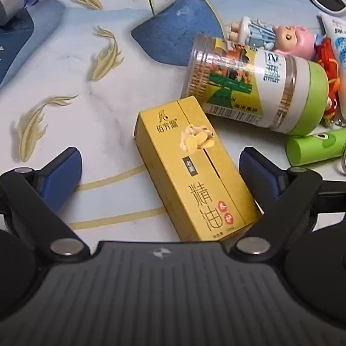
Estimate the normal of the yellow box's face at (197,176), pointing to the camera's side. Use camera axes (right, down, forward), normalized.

(0.12, -0.37, -0.92)

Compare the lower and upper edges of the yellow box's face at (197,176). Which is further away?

The upper edge

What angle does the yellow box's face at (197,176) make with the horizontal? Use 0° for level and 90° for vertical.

1°

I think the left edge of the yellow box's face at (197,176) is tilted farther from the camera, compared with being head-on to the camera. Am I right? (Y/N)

N

